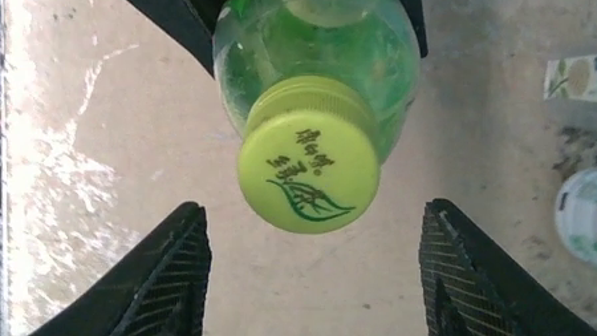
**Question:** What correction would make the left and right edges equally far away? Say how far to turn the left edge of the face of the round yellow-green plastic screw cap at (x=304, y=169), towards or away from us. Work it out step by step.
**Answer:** Normal (right, down, forward): [-0.06, 0.53, -0.85]
Result: Turn it towards us by 3°.

